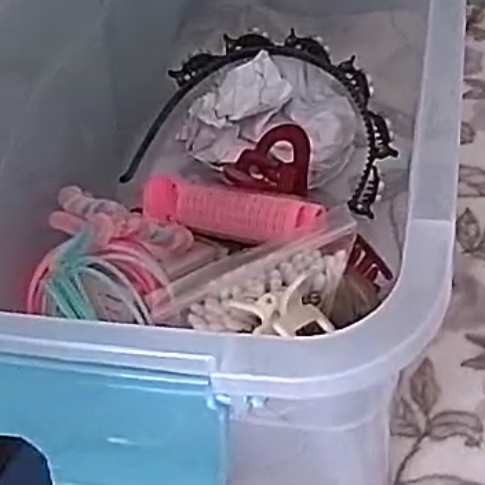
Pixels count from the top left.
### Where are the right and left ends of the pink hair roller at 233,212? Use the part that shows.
324,228 and 142,197

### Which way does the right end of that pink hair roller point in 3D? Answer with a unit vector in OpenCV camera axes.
x=0.72, y=0.14, z=-0.68

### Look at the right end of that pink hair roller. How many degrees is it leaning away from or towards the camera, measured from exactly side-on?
45 deg towards.

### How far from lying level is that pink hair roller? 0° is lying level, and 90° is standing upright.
17 deg.

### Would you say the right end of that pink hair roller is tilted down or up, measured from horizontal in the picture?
Down.

